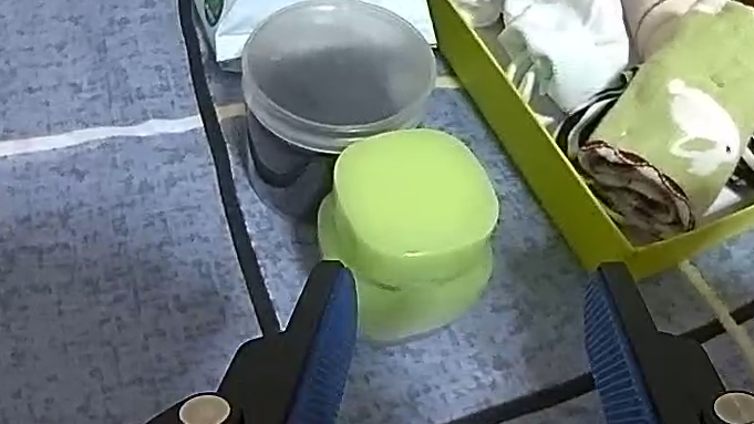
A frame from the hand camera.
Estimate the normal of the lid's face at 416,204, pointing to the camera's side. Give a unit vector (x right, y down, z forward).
[0.10, -0.55, -0.83]
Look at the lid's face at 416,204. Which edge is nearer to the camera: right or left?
left
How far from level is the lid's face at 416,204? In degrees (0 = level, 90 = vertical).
2 deg
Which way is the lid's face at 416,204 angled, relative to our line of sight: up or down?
up
